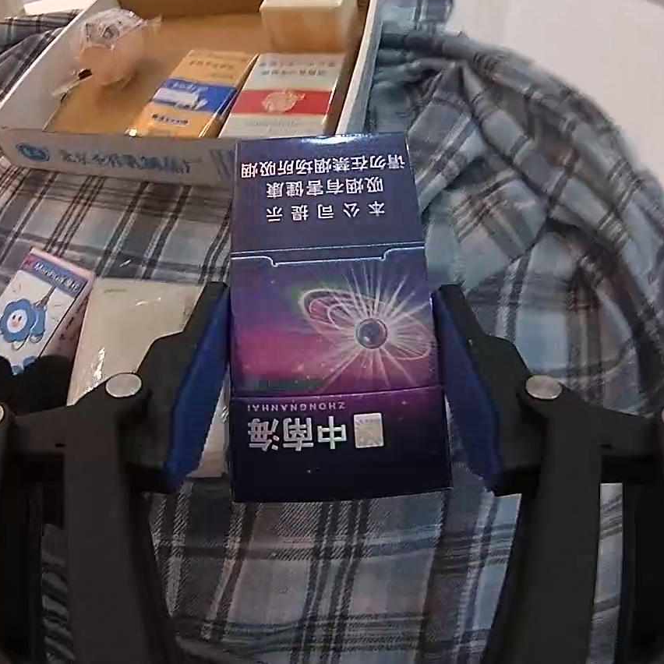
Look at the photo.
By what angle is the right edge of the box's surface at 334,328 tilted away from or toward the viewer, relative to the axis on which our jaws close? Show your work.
Normal (right, down, forward): (-0.03, -0.20, -0.98)
Line between the fingertips: (1.00, 0.00, 0.01)
Result: 3 degrees toward
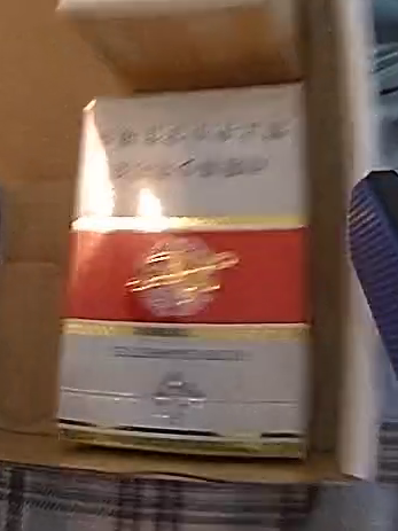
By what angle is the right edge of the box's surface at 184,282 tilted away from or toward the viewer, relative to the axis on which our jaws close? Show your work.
Normal (right, down, forward): (-0.24, -0.18, -0.95)
Line between the fingertips: (1.00, -0.01, 0.05)
Result: 17 degrees toward
